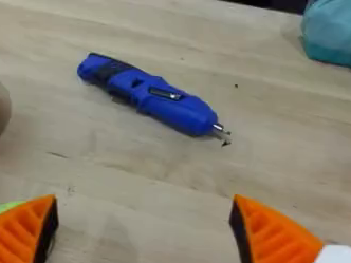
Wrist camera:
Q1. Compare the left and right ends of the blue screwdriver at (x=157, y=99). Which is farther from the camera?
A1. left

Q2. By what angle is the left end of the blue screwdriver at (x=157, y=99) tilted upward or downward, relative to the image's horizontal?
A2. up by 28°

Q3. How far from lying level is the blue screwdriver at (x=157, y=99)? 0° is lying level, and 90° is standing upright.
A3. 0°

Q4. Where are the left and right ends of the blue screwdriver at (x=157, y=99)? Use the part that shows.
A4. (x=81, y=60) and (x=232, y=138)

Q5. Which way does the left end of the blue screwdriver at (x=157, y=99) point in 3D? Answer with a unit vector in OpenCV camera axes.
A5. x=-0.87, y=-0.47, z=0.14

